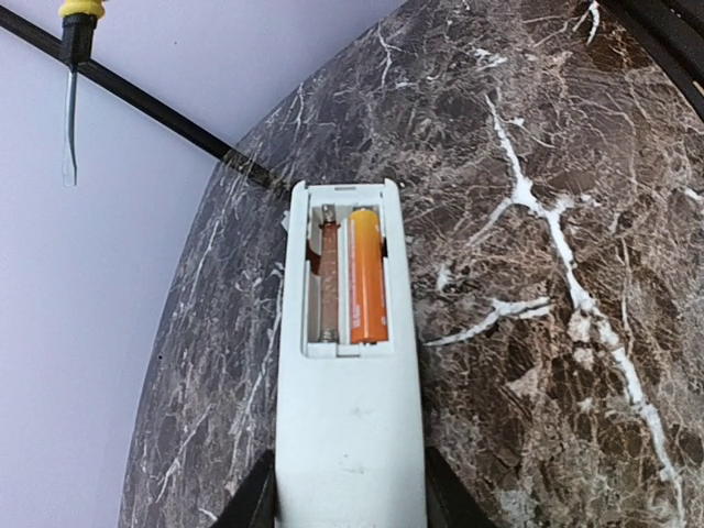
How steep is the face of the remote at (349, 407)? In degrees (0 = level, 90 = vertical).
42 degrees
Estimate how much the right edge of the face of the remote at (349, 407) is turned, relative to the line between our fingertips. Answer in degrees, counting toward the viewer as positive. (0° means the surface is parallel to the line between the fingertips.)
1
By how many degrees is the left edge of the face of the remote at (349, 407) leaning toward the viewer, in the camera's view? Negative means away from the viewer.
-2
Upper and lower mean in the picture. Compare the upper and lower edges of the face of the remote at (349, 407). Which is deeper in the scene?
upper
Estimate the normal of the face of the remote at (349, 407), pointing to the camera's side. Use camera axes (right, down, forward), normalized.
[-0.03, -0.55, -0.84]
